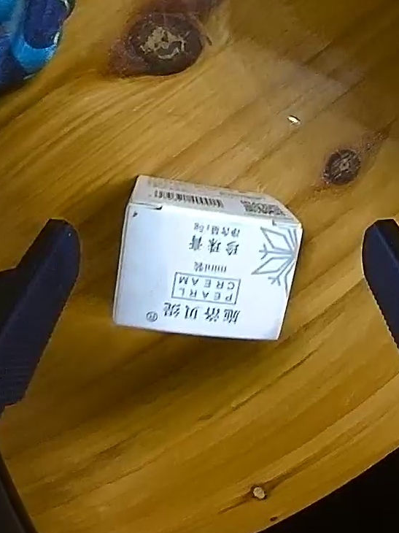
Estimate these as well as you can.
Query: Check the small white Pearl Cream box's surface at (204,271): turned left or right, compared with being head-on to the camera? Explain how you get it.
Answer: Normal (right, down, forward): x=0.13, y=0.37, z=-0.92
Result: right
